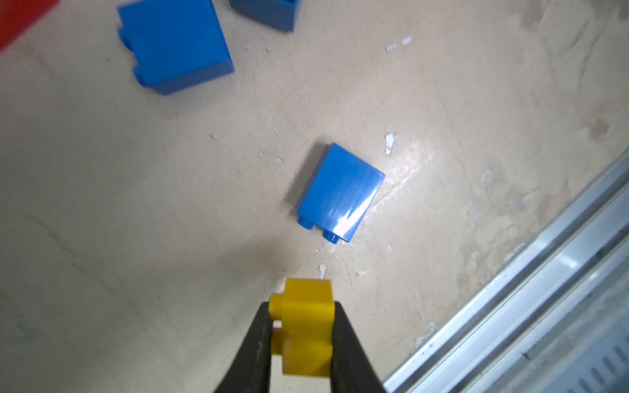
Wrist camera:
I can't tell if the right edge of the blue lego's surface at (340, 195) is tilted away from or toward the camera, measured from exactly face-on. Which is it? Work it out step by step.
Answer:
Normal (right, down, forward): x=0.13, y=0.15, z=-0.98
Result: Away
